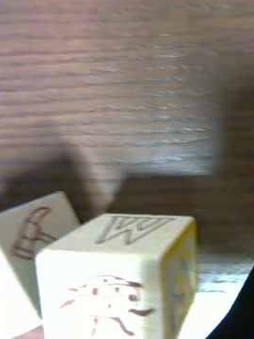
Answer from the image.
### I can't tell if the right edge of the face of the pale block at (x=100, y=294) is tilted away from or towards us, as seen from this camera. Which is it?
Towards us

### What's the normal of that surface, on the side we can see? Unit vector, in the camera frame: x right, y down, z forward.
[-0.42, 0.05, -0.91]

